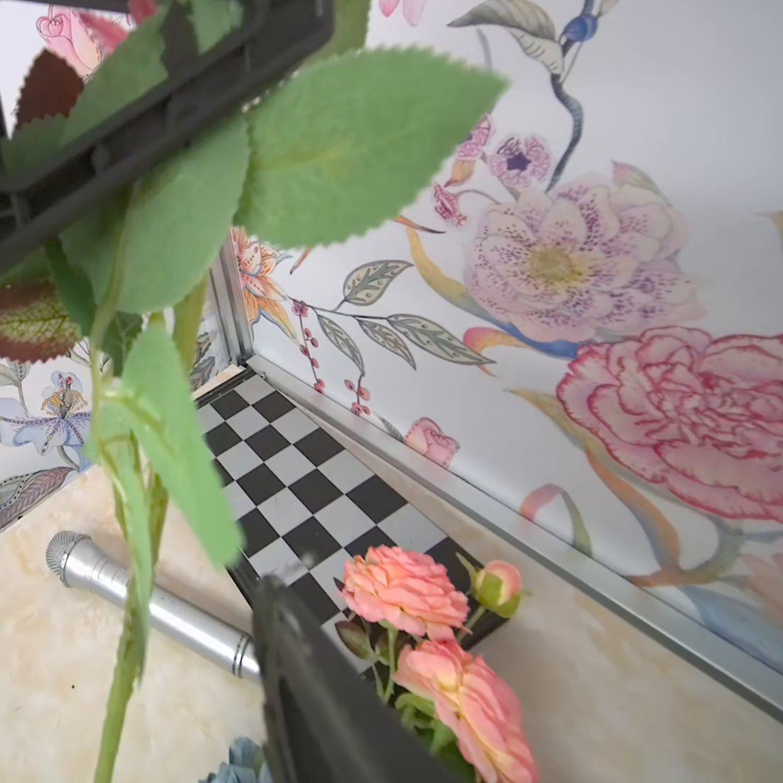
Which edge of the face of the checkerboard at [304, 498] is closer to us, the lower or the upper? The lower edge.
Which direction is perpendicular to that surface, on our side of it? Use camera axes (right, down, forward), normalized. (0.01, -0.72, -0.69)
